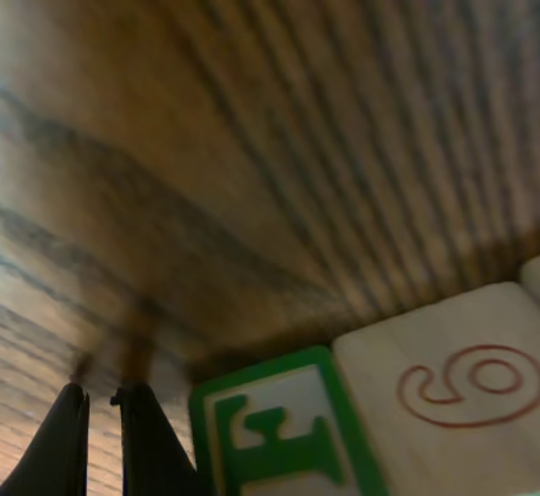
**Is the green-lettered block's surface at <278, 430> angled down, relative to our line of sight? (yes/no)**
No.

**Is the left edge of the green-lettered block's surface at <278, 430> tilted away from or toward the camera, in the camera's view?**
Away.

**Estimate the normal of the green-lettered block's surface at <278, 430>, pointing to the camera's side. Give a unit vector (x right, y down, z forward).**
(-0.26, -0.58, -0.77)

